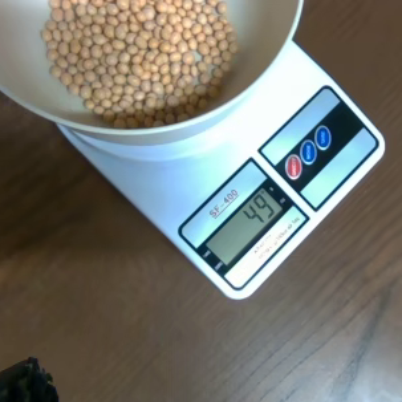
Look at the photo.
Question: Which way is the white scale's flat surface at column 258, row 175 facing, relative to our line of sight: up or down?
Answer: up

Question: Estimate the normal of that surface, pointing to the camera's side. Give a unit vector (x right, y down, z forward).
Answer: [0.07, -0.13, -0.99]

